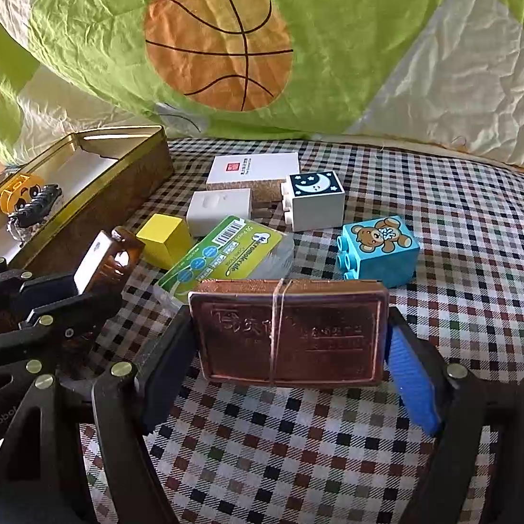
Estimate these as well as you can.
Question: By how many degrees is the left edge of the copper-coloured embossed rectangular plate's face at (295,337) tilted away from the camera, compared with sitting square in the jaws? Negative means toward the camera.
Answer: 7

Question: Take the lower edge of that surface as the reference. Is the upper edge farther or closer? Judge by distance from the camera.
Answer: Closer

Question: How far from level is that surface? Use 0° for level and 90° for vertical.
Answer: 53°

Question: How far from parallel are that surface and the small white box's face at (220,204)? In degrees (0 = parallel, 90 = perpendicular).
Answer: 52°

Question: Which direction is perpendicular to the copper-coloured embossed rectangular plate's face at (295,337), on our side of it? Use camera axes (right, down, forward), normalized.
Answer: [-0.20, 0.20, -0.96]

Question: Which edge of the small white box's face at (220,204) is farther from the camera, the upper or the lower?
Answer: The upper edge

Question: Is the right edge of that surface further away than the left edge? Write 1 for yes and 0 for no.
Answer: 0

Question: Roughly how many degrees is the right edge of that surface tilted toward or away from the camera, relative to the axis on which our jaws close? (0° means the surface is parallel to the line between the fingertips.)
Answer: Toward the camera by 2°

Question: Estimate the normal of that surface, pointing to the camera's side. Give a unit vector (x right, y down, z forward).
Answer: [-0.09, -0.64, -0.76]

